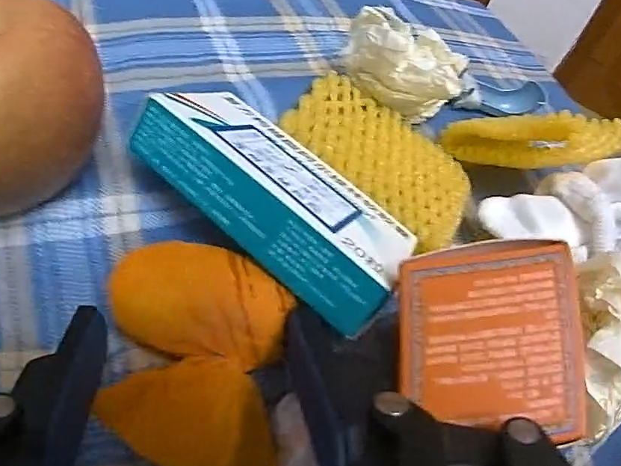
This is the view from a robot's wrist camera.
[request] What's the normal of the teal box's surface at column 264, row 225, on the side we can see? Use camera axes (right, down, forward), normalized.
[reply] x=-0.33, y=0.18, z=-0.93
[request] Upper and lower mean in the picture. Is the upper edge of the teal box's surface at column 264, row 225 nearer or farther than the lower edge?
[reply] nearer
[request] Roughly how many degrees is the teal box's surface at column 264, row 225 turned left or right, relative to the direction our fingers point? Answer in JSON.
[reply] {"direction": "left", "degrees": 34}
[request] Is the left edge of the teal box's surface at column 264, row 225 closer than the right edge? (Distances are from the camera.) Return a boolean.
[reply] false
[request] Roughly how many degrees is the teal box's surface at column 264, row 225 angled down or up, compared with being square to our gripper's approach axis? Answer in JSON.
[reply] {"direction": "up", "degrees": 7}
